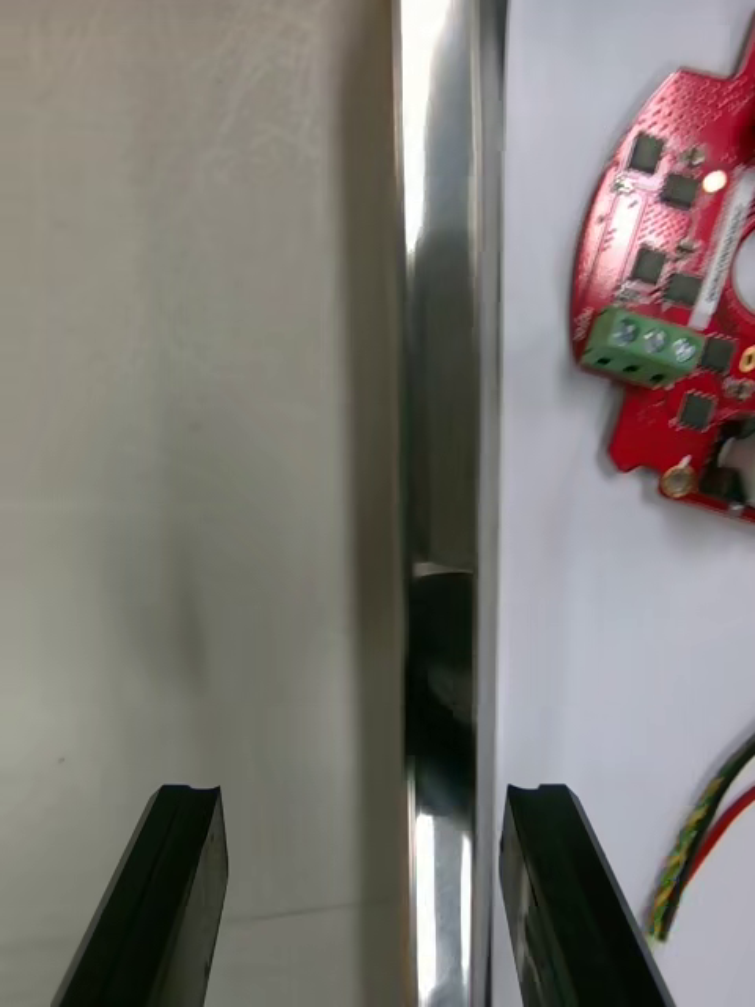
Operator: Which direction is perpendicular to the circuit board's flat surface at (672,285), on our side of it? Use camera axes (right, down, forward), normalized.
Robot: (0.11, 0.19, -0.98)
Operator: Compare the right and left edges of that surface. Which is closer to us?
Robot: The left edge
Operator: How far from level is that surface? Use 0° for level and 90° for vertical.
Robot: 2 deg
